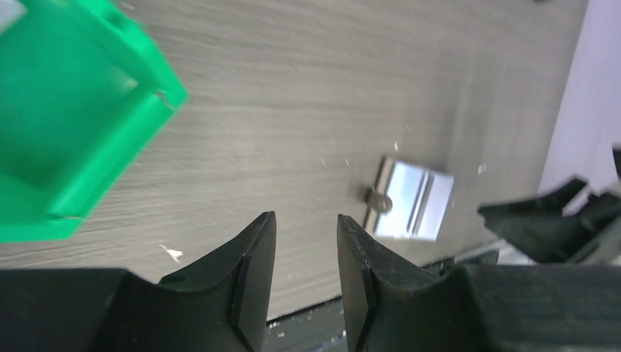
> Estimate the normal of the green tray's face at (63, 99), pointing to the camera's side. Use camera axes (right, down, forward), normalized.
[0.58, 0.25, -0.77]
